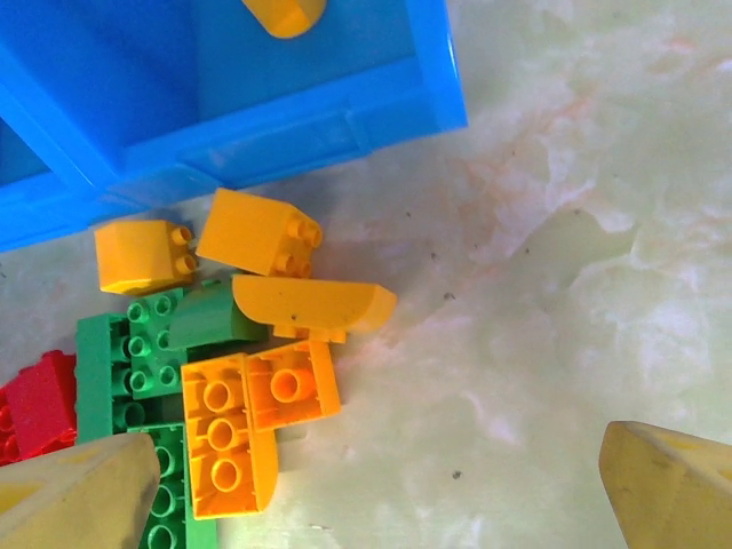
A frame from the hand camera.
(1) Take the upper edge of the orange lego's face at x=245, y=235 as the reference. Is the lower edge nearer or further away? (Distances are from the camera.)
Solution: nearer
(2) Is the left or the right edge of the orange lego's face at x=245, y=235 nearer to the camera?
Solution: the right edge
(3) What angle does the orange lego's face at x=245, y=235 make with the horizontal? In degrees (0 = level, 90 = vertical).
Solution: 1 deg
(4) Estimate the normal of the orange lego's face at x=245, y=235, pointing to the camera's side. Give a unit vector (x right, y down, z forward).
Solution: (-0.29, -0.19, -0.94)
